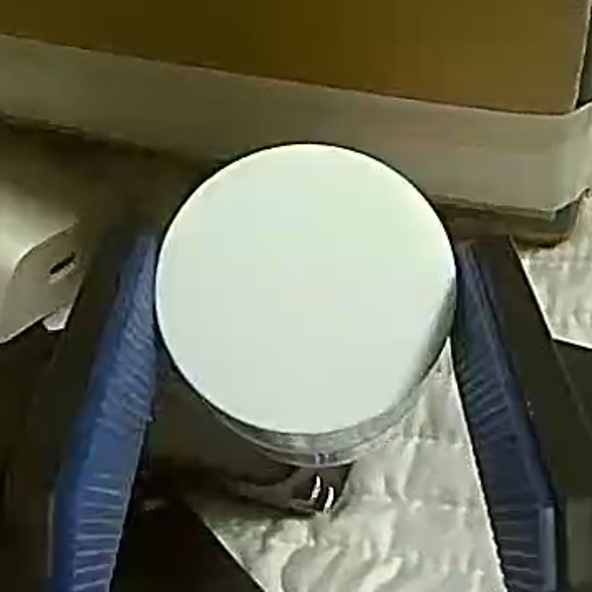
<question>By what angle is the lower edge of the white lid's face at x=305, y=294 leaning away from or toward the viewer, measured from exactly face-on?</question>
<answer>Toward by 19 deg.</answer>
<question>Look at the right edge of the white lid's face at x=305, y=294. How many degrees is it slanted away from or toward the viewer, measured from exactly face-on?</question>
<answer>Toward by 6 deg.</answer>
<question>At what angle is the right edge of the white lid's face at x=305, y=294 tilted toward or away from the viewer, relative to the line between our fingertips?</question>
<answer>Toward by 6 deg.</answer>
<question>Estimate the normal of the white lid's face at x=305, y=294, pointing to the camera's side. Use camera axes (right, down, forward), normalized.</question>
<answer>[-0.11, -0.32, -0.94]</answer>
